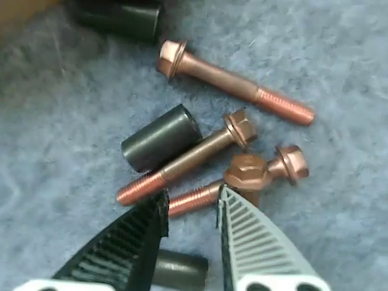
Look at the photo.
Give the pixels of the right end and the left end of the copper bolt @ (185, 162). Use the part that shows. (251, 122) and (119, 202)
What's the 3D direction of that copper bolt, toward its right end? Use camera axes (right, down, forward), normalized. (0.84, -0.52, -0.17)
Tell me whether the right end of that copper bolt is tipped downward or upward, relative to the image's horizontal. up
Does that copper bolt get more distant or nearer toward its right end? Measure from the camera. nearer
